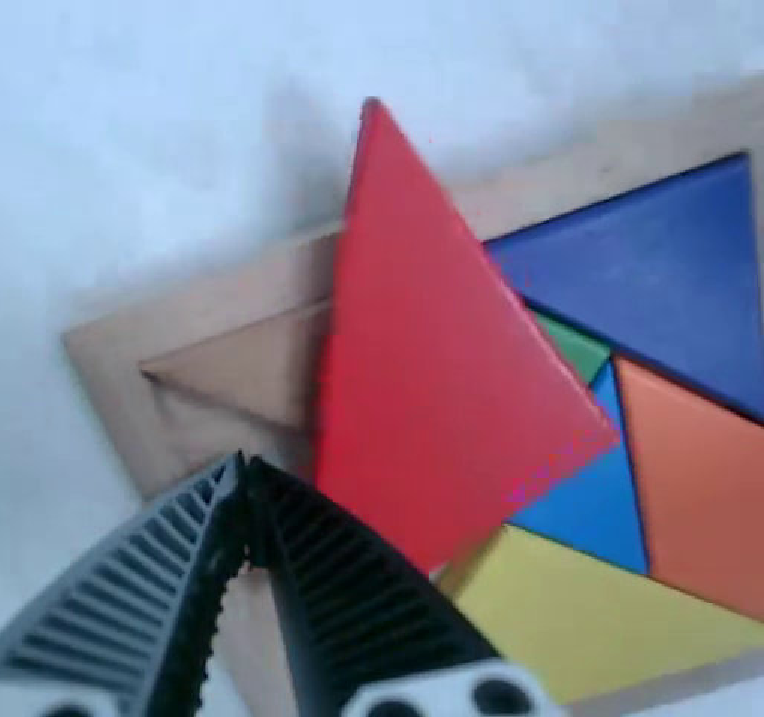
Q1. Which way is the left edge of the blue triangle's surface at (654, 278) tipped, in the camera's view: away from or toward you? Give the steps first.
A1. Normal (right, down, forward): [0.13, 0.35, -0.93]
Result: toward me

